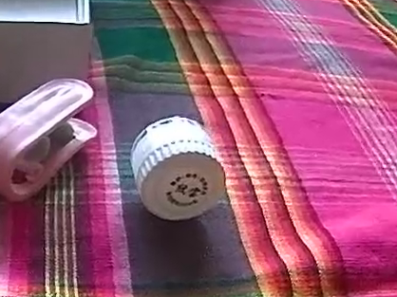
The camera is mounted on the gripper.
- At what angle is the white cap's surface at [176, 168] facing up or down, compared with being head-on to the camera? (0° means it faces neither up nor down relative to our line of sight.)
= 34° down
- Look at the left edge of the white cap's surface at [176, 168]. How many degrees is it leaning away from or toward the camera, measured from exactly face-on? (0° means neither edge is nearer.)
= 17° toward
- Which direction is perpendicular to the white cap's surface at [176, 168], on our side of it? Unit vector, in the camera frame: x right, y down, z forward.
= (0.28, 0.51, -0.81)
